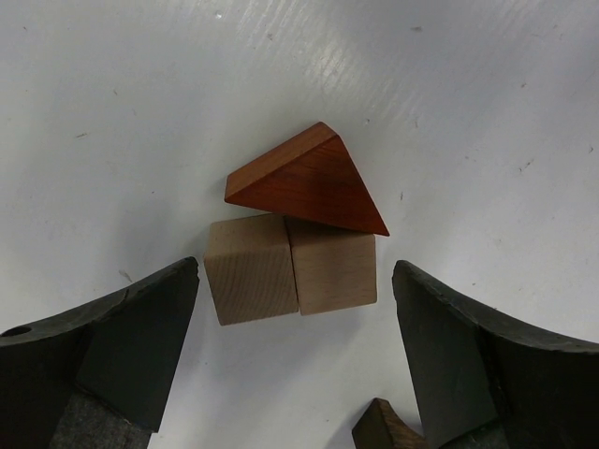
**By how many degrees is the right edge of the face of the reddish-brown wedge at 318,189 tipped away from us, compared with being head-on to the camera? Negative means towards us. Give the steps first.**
Normal (right, down, forward): (0.10, 0.41, -0.91)
Result: 9

